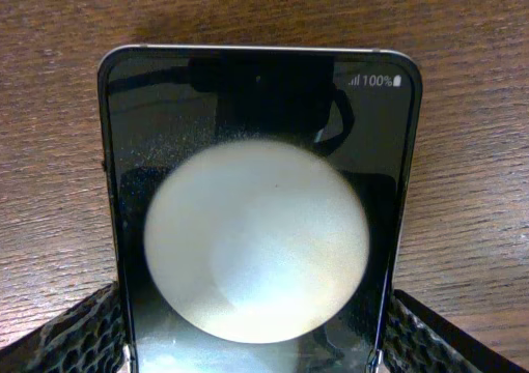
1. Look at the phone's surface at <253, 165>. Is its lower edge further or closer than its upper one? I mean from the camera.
further
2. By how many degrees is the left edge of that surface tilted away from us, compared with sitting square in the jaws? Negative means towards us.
-3
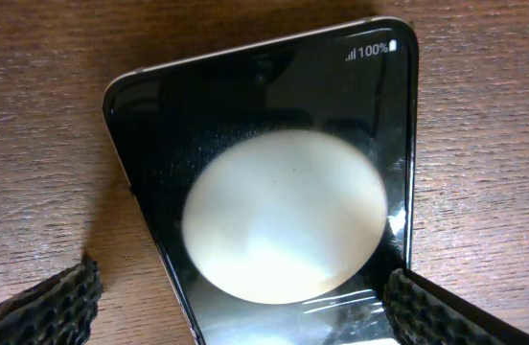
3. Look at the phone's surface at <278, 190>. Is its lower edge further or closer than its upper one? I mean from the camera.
further
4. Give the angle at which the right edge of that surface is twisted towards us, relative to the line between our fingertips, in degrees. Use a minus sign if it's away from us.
-3
